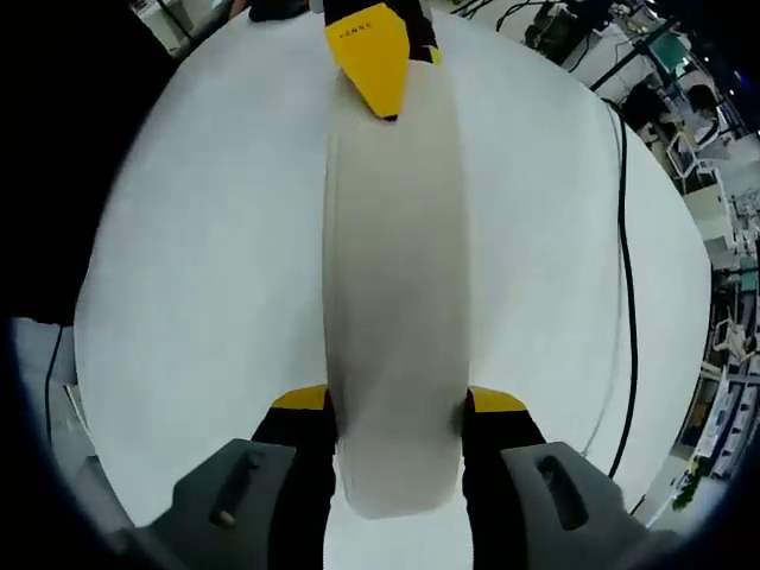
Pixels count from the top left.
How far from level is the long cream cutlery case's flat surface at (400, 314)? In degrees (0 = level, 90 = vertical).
2°
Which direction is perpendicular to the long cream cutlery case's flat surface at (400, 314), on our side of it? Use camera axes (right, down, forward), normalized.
(0.03, -0.03, -1.00)
